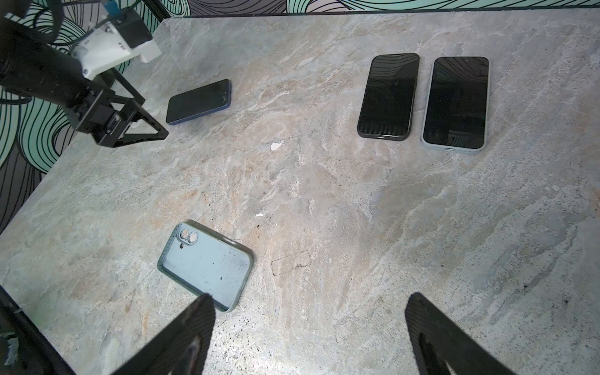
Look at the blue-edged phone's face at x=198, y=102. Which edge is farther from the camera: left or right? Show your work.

Normal (right, down, forward): (-0.27, -0.37, -0.89)
Result: The left edge

